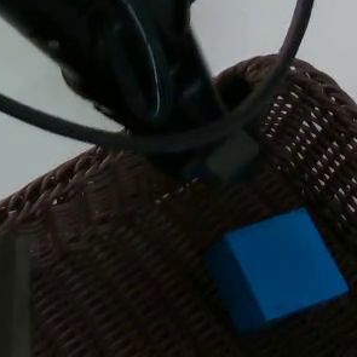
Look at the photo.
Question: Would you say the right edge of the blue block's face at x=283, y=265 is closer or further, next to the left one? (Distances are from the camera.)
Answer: further

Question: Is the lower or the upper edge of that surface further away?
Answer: upper

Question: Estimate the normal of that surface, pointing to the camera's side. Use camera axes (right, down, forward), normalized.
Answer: x=0.23, y=-0.36, z=-0.91

